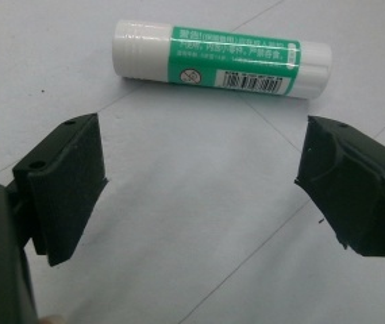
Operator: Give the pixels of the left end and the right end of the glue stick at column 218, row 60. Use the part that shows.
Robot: column 112, row 46 and column 328, row 76
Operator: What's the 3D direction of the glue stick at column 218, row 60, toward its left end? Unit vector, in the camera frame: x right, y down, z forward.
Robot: [-0.99, -0.15, 0.00]
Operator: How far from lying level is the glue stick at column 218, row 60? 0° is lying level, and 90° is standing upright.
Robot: 1°
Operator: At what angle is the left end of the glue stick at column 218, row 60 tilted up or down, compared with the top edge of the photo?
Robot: up by 8°
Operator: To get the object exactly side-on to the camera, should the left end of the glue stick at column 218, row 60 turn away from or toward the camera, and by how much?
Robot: turn it away from the camera by 2°
